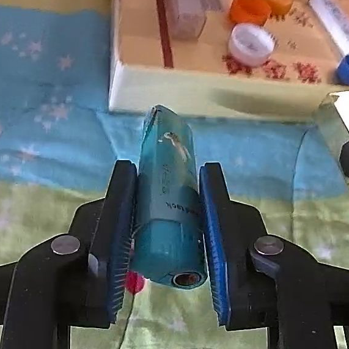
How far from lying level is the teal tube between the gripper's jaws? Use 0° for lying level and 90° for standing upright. 11°
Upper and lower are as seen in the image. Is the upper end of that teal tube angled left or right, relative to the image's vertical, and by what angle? 1° left
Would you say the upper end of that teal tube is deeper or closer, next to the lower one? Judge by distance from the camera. deeper
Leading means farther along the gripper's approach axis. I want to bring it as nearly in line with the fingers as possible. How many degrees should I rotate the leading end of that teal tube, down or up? turn it 18° down
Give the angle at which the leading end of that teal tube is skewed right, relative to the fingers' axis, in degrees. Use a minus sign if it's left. -1
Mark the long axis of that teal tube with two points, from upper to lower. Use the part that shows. (166,105) and (169,290)
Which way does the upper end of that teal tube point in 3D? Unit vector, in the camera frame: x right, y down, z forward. [-0.03, -0.75, 0.66]
